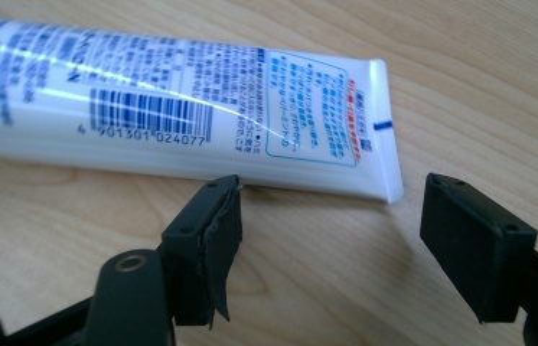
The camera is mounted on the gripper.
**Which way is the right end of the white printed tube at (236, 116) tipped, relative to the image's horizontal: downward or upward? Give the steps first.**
Ends: right (412, 144); left (0, 79)
Result: downward

